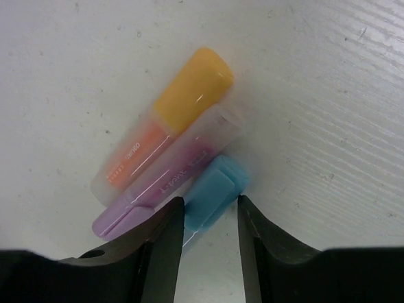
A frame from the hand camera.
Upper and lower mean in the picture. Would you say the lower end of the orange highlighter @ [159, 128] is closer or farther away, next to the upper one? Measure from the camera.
farther away
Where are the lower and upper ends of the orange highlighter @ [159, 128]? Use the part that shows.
[94, 198] and [223, 60]
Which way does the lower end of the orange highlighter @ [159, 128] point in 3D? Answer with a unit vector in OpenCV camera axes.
(-0.66, 0.59, 0.46)
